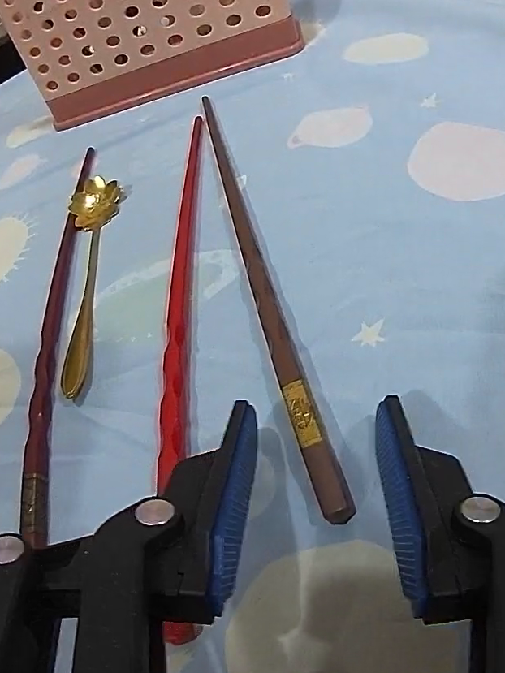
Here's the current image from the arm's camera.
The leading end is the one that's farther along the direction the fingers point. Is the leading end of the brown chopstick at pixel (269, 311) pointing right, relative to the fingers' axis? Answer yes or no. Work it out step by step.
Ends: upper (204, 97); lower (341, 523)
Axis, lower to upper (right, down, forward): x=-0.21, y=-0.74, z=0.64
Fingers: x=0.12, y=-0.34, z=0.93
Result: no
